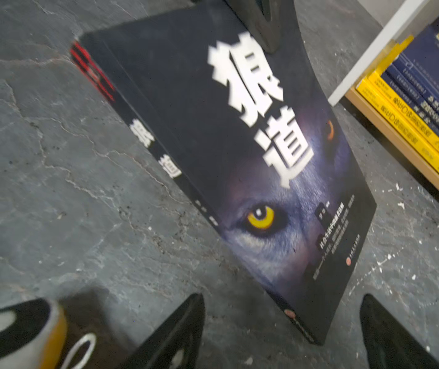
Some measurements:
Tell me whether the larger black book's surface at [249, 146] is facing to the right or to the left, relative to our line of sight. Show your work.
Normal (right, down, forward): (0.44, -0.10, -0.89)
Result: Right
